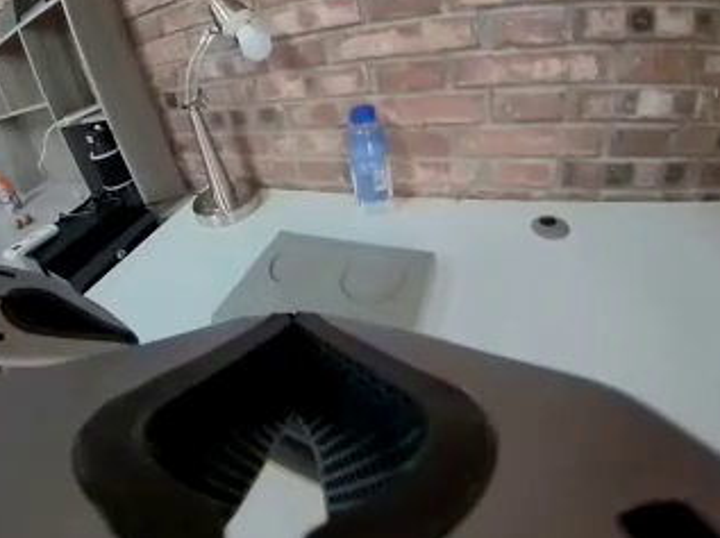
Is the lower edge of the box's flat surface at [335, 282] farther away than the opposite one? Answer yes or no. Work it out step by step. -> Normal (right, down, forward): [-0.12, -0.70, -0.71]
Result: no
